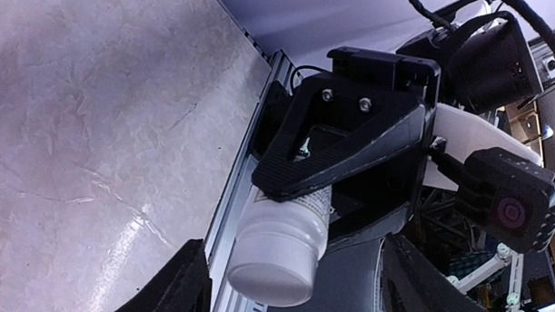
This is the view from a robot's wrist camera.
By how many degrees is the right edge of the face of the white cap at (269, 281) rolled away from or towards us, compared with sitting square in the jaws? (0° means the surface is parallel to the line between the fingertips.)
towards by 7°
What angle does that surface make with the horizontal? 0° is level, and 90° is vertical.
79°
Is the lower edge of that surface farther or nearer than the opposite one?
farther
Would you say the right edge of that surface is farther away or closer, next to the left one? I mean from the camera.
closer
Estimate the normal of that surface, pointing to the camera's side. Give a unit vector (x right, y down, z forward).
(-0.16, 0.50, -0.85)
